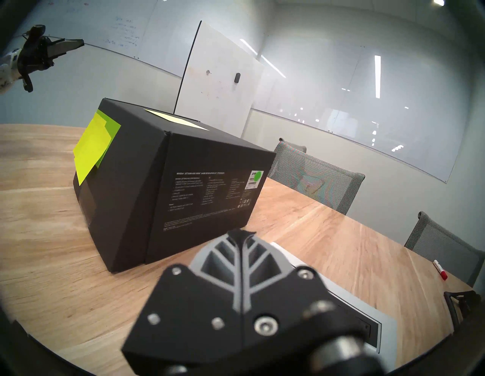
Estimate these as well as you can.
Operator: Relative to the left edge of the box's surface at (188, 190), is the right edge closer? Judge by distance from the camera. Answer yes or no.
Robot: no
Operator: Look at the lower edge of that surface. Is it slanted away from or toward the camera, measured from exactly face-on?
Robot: away from the camera
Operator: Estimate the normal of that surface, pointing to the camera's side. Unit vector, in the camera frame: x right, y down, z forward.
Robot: [0.74, 0.46, -0.50]
